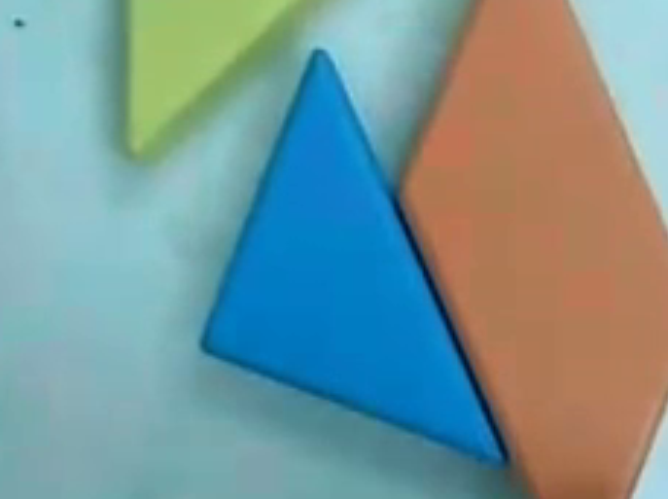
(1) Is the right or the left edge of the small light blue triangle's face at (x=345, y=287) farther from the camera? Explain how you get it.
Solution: Normal (right, down, forward): [-0.18, -0.09, -0.98]
Result: left
